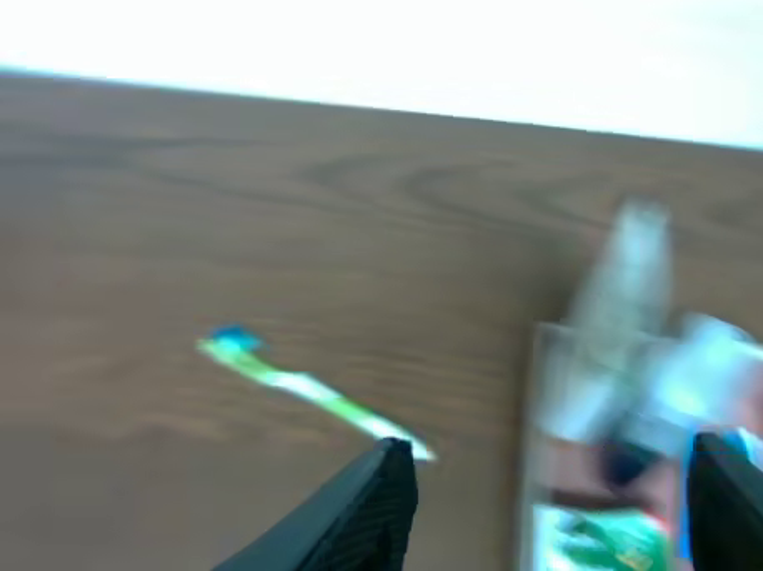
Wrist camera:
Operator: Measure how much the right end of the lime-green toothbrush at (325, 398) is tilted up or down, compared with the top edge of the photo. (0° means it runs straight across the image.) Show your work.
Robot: Ends: right (436, 453); left (203, 338)
Result: Down by 26°.
